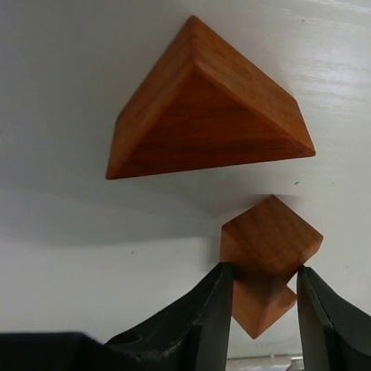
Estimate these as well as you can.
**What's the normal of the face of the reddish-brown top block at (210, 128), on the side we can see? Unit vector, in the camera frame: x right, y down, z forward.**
[0.00, 0.69, -0.72]

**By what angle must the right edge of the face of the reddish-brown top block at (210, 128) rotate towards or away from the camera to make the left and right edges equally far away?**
Turn it towards the camera by 3 deg.

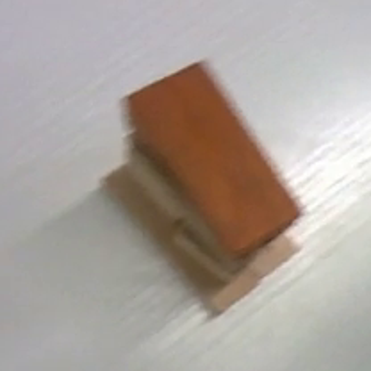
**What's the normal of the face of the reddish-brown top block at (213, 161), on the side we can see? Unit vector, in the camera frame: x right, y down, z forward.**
[0.07, -0.21, -0.97]

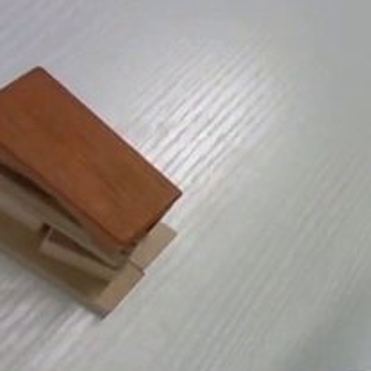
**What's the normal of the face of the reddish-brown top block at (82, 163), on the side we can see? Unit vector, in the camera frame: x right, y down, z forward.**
[0.21, -0.25, -0.94]

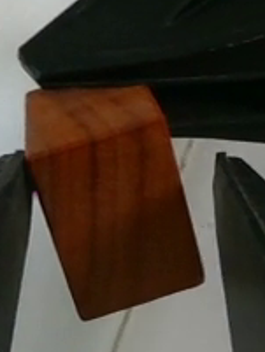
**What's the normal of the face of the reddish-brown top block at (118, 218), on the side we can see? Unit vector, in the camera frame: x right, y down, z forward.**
[0.02, 0.38, -0.92]

